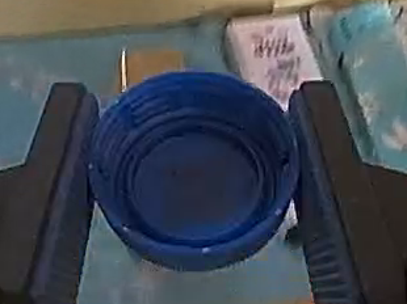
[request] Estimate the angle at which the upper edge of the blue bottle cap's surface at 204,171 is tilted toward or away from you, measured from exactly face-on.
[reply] 3 degrees away.
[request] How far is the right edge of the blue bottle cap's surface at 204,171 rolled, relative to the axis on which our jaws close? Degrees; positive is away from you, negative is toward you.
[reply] 1
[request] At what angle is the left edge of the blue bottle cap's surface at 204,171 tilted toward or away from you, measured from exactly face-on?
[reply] 2 degrees toward.
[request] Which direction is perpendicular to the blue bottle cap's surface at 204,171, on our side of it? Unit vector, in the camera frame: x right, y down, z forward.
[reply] (0.04, -0.07, -1.00)
